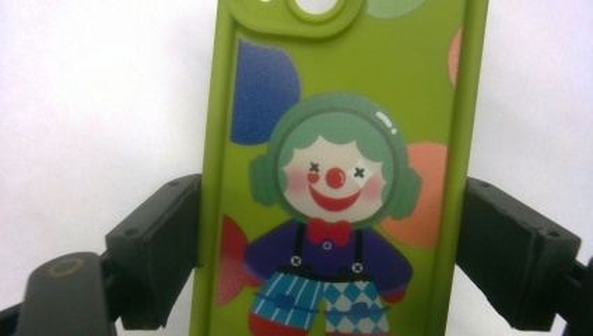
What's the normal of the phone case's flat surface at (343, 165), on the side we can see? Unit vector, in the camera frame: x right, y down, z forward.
(-0.03, 0.04, -1.00)

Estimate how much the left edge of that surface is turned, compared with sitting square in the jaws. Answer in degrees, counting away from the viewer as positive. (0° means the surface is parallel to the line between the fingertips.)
2

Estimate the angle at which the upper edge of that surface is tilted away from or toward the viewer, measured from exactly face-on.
Toward by 2°

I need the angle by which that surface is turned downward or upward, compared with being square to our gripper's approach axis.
Up by 15°

